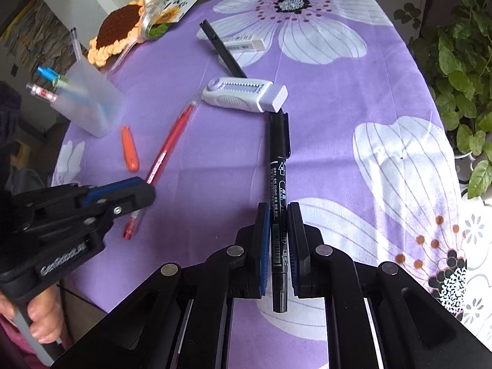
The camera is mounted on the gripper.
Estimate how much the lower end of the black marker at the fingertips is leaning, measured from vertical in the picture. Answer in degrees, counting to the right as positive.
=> 0
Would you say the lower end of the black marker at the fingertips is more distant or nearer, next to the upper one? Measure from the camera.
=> Nearer
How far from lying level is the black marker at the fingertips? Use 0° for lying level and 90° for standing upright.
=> 1°
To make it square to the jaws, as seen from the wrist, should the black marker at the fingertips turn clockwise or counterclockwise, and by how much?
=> 0°
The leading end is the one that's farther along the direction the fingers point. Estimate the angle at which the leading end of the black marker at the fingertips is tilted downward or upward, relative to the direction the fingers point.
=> 50° up
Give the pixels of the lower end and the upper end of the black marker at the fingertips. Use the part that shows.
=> (279, 312) and (279, 109)
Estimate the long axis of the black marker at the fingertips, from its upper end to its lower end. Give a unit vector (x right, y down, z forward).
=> (-0.05, 0.96, -0.28)
